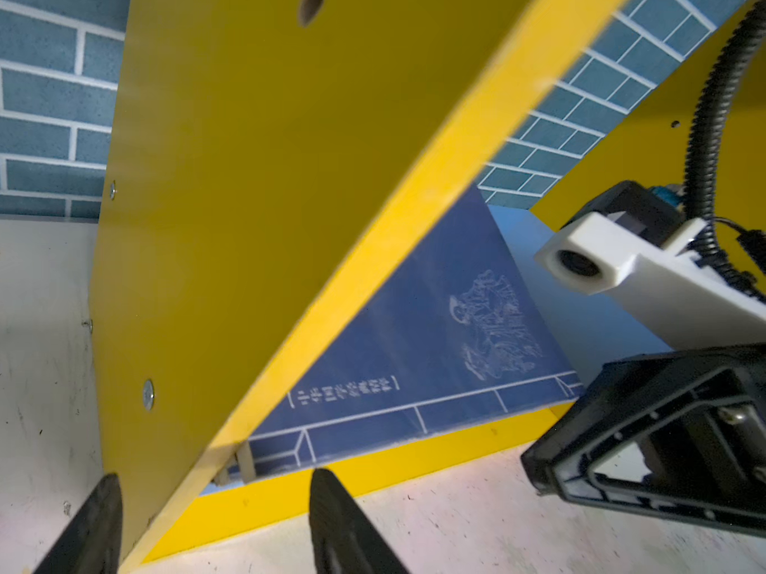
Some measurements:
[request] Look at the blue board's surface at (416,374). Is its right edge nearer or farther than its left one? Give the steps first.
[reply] Normal (right, down, forward): (0.64, -0.49, -0.60)
Result: Farther.
